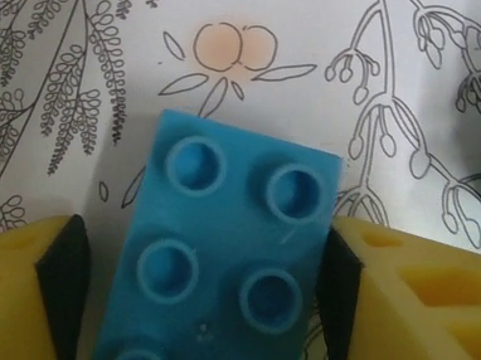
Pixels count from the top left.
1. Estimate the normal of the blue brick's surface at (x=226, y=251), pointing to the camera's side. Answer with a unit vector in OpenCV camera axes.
(0.10, 0.08, -0.99)
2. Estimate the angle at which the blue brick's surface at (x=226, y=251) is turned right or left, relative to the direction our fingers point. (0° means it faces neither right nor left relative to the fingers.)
1° right.
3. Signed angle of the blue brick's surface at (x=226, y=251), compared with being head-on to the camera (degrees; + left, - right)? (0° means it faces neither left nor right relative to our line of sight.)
-4
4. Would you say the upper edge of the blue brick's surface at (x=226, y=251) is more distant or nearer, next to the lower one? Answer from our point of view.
Nearer.
